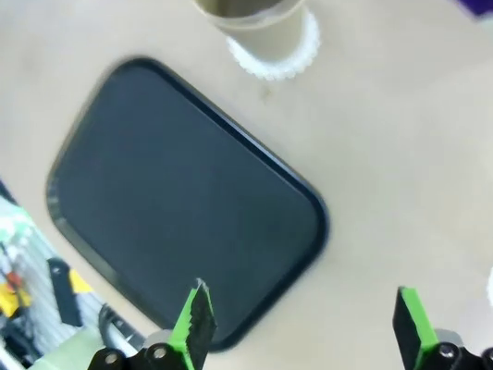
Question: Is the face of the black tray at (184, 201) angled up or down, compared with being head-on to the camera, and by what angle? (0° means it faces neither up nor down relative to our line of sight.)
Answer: down by 10°

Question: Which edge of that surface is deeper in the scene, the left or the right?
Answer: the left edge

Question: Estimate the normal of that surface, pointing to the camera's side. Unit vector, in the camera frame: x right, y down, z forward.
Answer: [-0.20, 0.11, -0.97]

